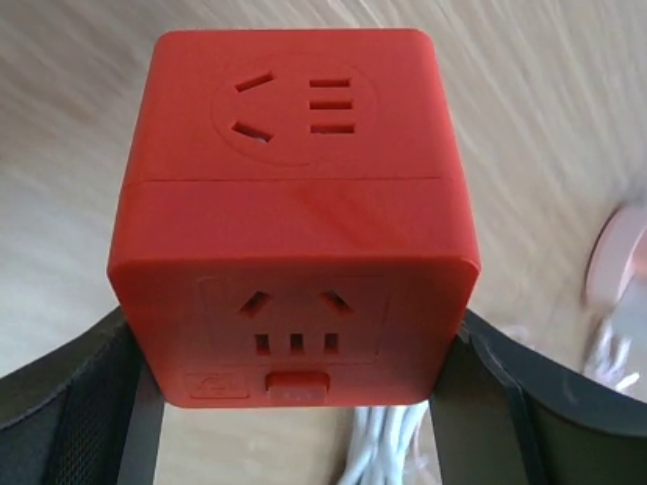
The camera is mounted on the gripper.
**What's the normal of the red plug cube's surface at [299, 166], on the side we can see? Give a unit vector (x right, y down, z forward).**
[0.02, -0.59, -0.81]

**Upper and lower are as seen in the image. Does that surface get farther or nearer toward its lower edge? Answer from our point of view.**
Nearer.

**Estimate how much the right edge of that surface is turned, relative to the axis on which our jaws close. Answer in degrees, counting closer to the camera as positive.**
1

